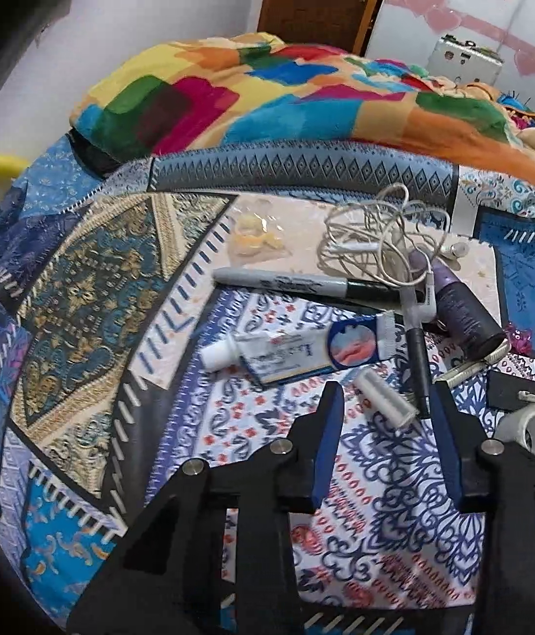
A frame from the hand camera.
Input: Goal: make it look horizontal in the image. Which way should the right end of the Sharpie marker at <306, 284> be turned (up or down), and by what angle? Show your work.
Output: Ends: right <400, 295>; left <212, 273>
Result: Turn it 7 deg up.
